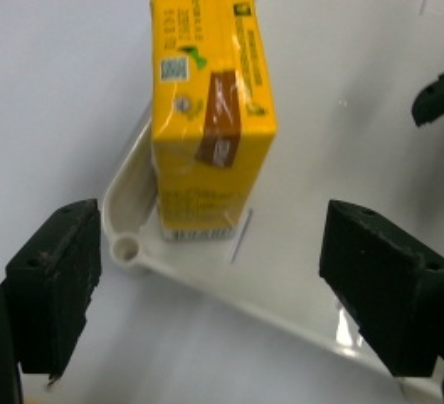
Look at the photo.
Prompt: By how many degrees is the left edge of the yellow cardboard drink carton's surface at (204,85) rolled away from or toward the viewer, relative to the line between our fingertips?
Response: 0 degrees

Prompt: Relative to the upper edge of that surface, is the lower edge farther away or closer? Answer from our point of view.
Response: Closer

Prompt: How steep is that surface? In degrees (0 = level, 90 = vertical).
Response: 4 degrees

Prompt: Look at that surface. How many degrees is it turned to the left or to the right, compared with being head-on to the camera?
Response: 4 degrees right

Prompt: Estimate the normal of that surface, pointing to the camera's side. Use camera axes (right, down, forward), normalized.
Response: [0.10, -0.29, -0.95]

